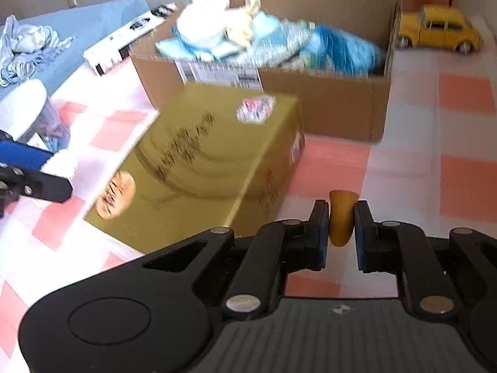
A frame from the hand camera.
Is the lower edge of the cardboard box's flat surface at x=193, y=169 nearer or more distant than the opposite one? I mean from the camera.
Nearer.

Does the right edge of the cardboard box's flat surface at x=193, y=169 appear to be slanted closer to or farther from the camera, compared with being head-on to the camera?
Closer.

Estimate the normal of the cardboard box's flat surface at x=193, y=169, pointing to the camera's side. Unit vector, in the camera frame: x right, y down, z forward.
x=-0.22, y=-0.57, z=-0.79

